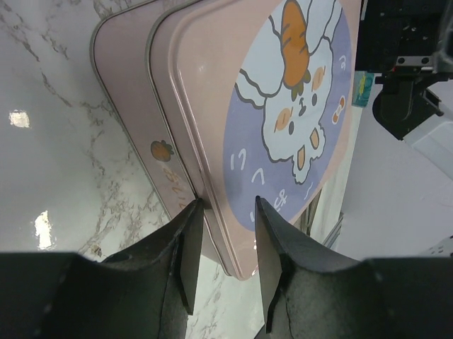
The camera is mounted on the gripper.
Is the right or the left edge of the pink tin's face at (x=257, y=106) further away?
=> the right edge
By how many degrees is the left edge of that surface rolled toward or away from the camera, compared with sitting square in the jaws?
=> toward the camera by 50°
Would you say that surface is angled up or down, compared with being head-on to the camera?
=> down
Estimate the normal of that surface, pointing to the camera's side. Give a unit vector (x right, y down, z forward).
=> [0.76, 0.28, -0.58]
